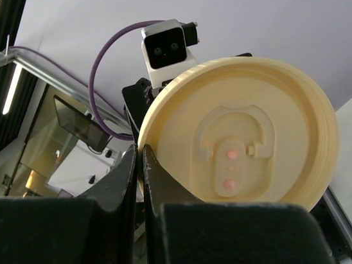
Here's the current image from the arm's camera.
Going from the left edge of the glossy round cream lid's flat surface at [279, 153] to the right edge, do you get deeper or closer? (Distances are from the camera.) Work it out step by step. Normal (right, down, forward): (0.10, 0.32, -0.94)
Result: Deeper
